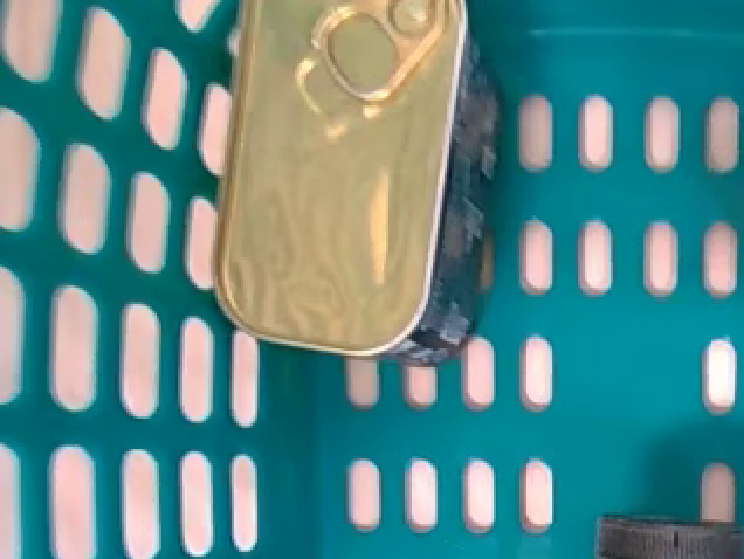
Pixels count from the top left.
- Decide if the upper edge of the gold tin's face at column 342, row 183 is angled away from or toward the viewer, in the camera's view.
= away
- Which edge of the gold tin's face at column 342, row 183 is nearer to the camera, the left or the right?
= right
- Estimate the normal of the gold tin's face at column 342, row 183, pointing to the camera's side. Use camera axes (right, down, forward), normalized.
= (-0.35, -0.22, -0.91)
